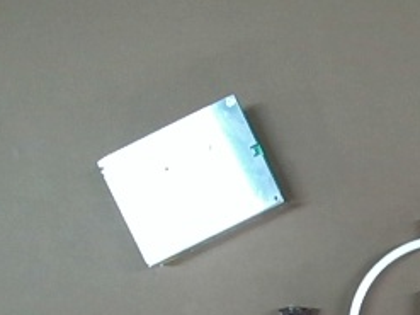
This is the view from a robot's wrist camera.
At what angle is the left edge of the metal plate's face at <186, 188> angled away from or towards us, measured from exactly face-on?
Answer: away by 14 degrees
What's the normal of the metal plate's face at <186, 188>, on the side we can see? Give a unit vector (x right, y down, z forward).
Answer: x=-0.20, y=-0.11, z=-0.97
